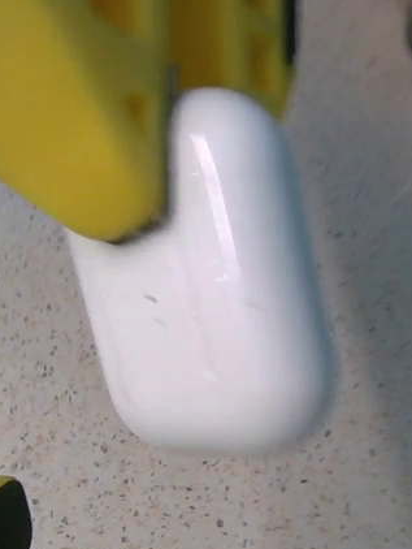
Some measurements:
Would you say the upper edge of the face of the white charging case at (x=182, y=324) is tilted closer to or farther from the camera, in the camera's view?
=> closer
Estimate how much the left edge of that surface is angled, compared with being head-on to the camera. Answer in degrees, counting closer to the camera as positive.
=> -37
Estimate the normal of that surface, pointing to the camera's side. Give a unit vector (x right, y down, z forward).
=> (-0.55, 0.12, -0.82)
